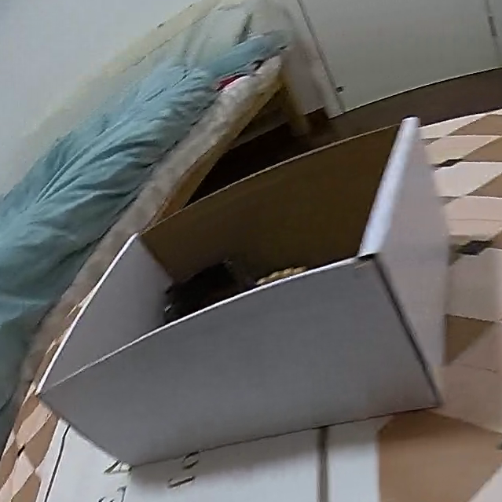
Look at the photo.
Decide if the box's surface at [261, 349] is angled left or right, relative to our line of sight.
left
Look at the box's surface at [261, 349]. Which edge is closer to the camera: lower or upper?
upper
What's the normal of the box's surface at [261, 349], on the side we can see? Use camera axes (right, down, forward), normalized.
[-0.27, 0.58, -0.77]
